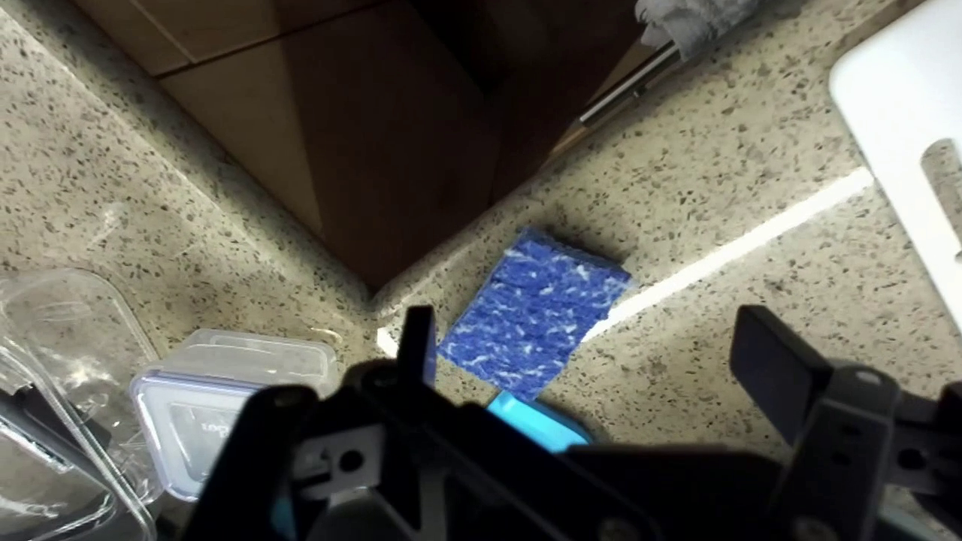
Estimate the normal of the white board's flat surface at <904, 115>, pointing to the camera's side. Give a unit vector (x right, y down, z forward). x=-0.12, y=0.50, z=-0.86
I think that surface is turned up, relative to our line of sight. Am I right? No
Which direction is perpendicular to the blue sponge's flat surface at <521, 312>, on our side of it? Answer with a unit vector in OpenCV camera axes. x=-0.10, y=0.58, z=-0.81
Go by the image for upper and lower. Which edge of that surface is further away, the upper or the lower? Lower
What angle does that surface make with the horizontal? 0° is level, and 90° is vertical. 6 deg
